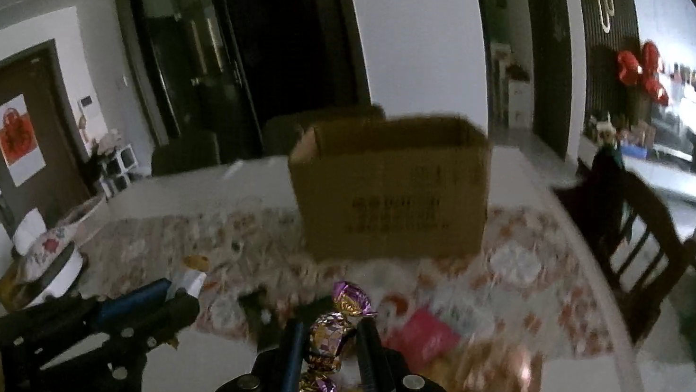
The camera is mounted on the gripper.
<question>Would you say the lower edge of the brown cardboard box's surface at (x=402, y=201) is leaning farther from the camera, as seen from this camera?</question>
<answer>yep</answer>
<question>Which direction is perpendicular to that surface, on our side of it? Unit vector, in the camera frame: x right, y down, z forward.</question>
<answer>[-0.12, 0.52, -0.85]</answer>
